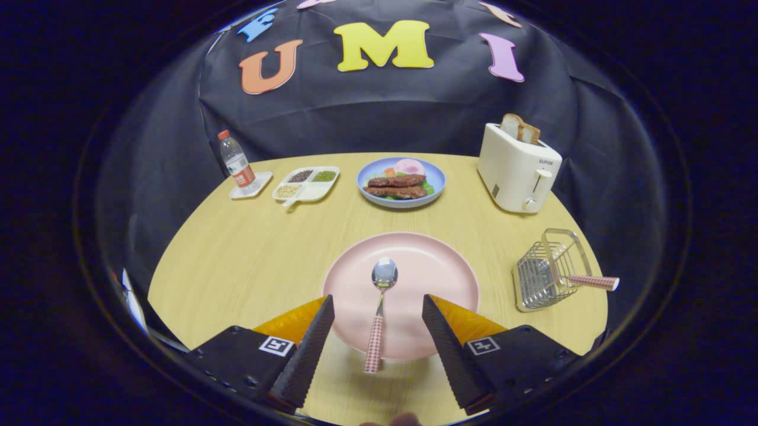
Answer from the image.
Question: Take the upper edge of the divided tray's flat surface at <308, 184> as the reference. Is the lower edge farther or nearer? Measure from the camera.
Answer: nearer

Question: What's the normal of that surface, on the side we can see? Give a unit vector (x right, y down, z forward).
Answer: (-0.05, -0.71, -0.70)

